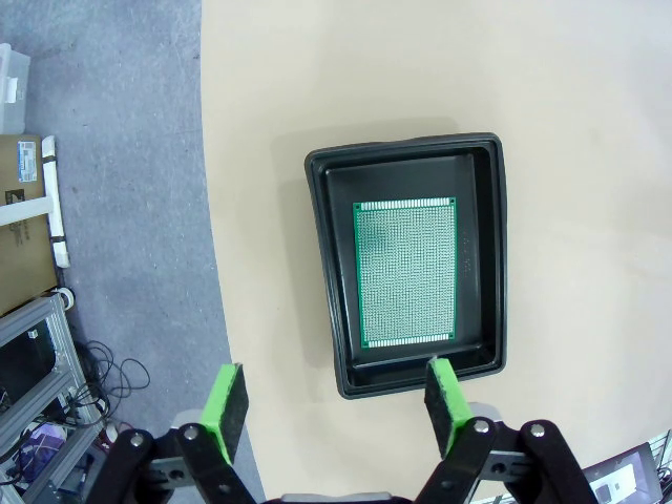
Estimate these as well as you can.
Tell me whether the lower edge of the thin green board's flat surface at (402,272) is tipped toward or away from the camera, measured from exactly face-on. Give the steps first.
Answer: Normal (right, down, forward): x=0.02, y=0.24, z=-0.97
Result: away
